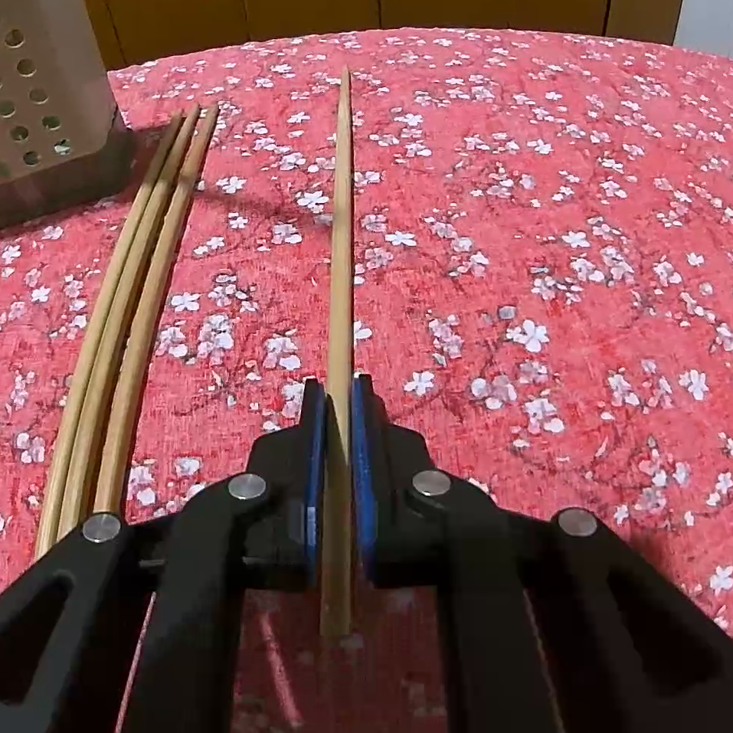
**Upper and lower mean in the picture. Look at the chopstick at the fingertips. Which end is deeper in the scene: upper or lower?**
upper

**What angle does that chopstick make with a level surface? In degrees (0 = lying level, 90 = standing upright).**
2 degrees

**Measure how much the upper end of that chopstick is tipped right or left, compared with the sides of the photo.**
right by 1 degree

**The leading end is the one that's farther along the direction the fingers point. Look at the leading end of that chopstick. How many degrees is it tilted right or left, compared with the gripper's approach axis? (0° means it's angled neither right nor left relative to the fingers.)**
right by 1 degree

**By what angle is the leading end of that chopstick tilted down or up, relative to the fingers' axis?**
up by 33 degrees

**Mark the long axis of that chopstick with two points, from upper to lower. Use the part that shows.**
344,68 and 336,639

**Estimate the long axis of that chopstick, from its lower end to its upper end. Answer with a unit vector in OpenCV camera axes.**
[-0.02, -0.86, 0.52]

